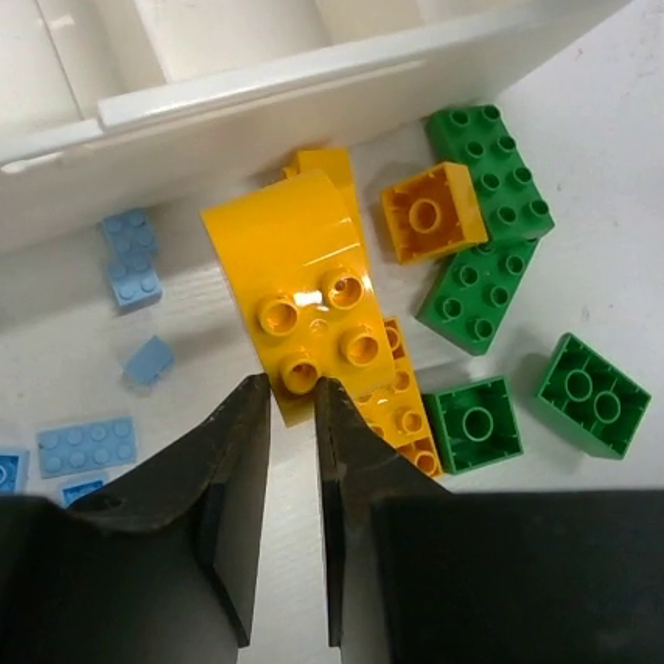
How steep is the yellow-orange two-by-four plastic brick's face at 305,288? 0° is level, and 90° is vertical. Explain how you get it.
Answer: Normal (right, down, forward): x=0.17, y=0.11, z=-0.98
Up: x=0.28, y=-0.10, z=-0.95
Result: 14 degrees
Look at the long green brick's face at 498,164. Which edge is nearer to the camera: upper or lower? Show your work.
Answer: Normal (right, down, forward): x=0.22, y=-0.31, z=-0.93
Result: lower
